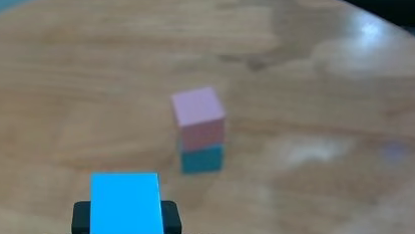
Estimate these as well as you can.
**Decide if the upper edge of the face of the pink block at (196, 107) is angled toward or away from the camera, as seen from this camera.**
Away.

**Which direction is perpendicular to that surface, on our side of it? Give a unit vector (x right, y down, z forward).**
x=-0.02, y=-0.64, z=-0.77

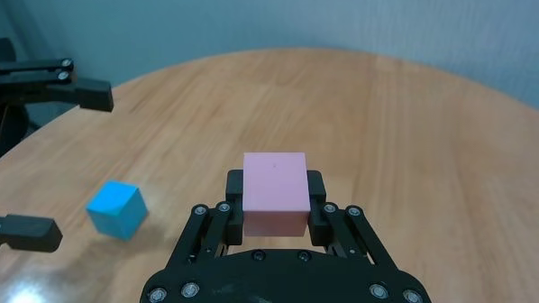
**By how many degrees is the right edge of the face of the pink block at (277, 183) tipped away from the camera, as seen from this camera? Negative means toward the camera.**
4

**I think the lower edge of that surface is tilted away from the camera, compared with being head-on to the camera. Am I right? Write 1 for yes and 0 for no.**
0

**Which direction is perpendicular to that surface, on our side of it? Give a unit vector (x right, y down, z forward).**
x=0.04, y=-0.54, z=-0.84

